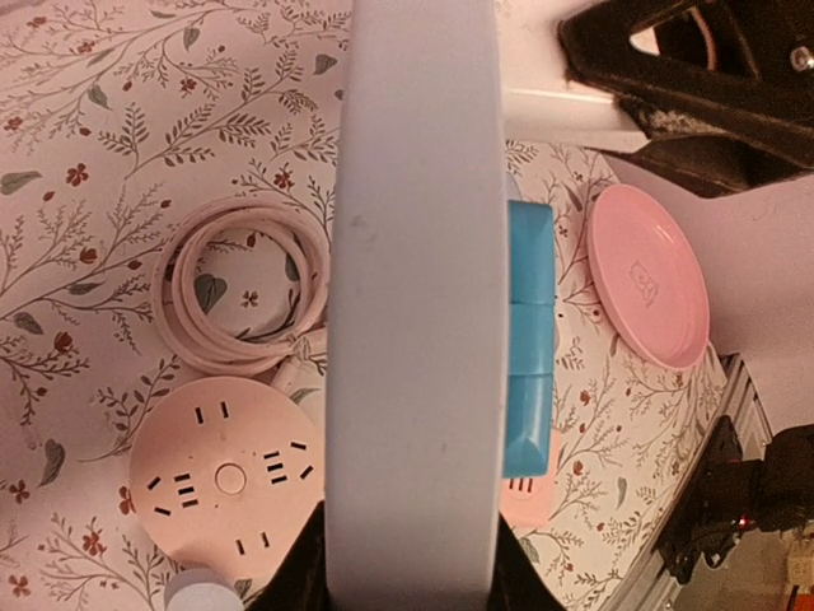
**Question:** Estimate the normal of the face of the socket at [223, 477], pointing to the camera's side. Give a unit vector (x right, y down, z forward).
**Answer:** [0.40, -0.31, -0.86]

